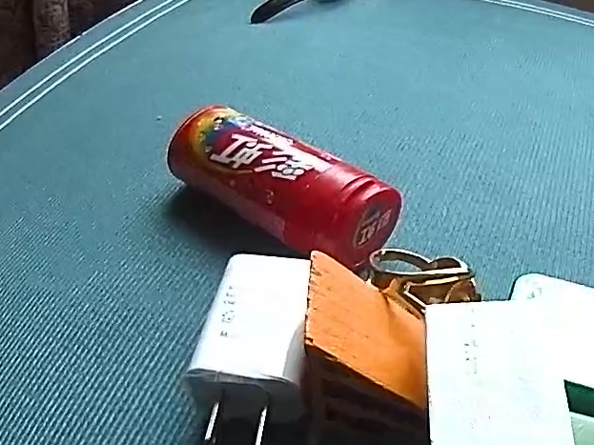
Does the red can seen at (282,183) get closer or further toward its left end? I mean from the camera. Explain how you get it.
Ends: left (174,130); right (390,237)
Axis, right to left (right, down, forward): [-0.74, -0.39, 0.55]
Result: Further

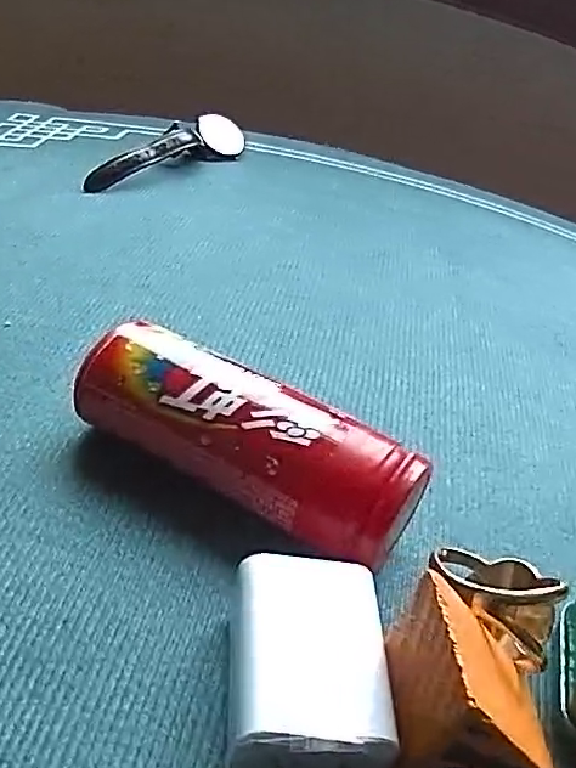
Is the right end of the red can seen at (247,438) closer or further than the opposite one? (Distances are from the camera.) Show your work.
Ends: right (406,526); left (85,355)
Axis, left to right (right, down, forward): [0.85, 0.43, -0.30]
Result: Closer

